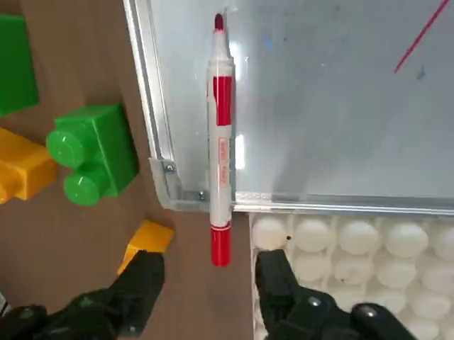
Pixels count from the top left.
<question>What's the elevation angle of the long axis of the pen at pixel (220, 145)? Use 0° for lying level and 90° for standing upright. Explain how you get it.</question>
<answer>Ends: upper (220, 13); lower (219, 266)
Axis, lower to upper (right, down, forward): x=0.01, y=-0.94, z=-0.35
Up: x=-0.16, y=0.43, z=-0.89
Result: 5°</answer>
